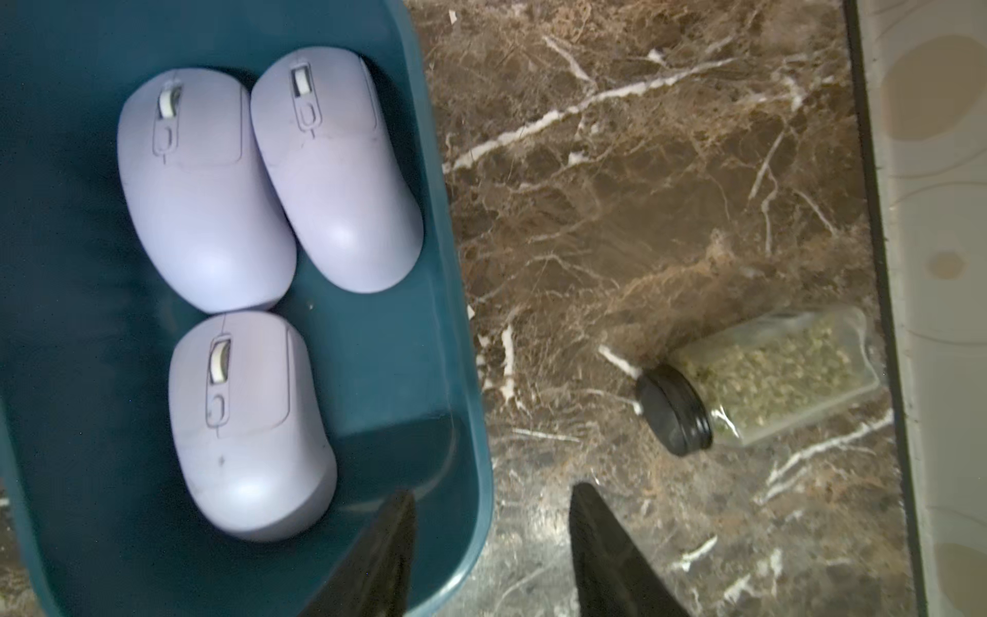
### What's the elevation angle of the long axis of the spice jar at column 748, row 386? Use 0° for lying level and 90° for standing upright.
0 degrees

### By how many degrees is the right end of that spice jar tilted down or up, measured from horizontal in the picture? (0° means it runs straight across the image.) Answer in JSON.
{"direction": "up", "degrees": 19}

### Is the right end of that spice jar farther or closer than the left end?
Farther

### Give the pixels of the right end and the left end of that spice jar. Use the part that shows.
column 884, row 340 and column 645, row 421

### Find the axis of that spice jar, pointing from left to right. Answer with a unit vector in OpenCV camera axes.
x=0.96, y=-0.27, z=0.08

